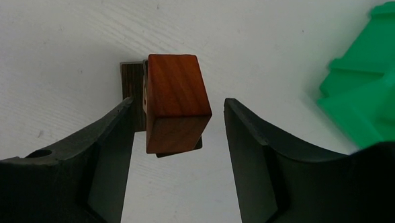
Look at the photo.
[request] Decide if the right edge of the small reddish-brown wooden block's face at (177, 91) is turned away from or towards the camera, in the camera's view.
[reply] Away from the camera.
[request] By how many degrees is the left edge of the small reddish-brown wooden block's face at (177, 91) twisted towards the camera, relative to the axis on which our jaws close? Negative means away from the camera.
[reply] 13
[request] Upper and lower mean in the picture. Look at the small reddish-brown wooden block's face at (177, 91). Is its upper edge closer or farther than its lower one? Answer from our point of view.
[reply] Farther.
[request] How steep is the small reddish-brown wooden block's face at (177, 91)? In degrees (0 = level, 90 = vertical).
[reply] 35°.
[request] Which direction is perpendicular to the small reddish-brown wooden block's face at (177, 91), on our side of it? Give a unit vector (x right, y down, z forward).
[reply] [0.26, -0.39, -0.88]
